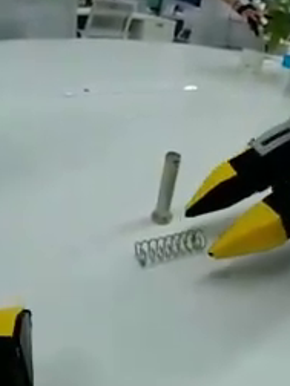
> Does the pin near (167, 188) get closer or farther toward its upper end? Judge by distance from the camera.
closer
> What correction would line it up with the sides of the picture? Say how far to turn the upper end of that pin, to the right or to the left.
turn it left by 10°
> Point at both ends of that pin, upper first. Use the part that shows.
(174, 151) and (160, 224)
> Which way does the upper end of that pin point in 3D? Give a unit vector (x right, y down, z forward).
x=0.12, y=-0.83, z=-0.55
